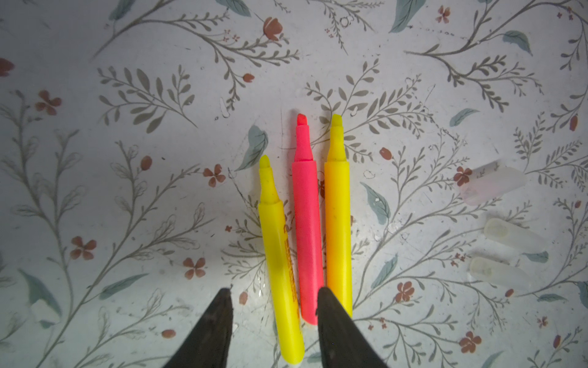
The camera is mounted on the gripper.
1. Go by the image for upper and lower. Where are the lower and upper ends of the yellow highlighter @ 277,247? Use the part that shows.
294,364 and 263,155
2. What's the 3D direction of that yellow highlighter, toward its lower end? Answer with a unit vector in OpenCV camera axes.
(0.15, 0.98, 0.11)
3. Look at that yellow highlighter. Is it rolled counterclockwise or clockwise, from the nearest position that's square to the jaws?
Counterclockwise.
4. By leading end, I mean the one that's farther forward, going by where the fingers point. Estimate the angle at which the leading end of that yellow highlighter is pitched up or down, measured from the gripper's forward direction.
68° up.
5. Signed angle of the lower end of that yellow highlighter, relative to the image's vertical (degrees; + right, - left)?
8
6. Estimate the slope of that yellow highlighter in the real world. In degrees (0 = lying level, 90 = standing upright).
1°.
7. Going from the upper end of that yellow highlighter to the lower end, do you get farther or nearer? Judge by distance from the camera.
Farther.
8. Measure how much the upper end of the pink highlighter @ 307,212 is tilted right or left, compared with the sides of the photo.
3° left.
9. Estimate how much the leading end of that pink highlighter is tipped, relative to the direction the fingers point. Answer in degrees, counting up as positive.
68
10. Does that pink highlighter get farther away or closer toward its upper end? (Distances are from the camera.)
Closer.
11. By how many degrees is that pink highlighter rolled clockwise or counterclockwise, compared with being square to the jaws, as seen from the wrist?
5° counterclockwise.
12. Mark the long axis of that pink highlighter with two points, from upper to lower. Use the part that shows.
301,114 and 313,324
